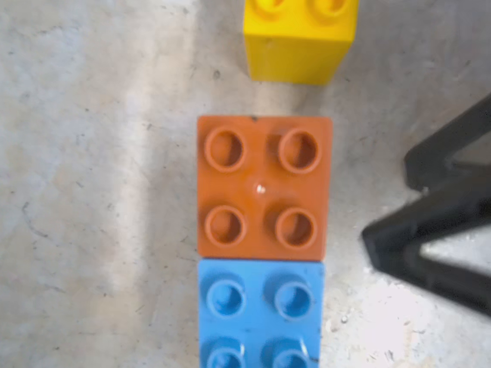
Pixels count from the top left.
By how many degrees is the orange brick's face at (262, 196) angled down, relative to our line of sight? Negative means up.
0

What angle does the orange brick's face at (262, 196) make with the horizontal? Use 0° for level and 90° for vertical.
4°

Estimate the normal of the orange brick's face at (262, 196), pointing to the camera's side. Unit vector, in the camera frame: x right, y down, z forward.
(-0.03, -0.04, -1.00)

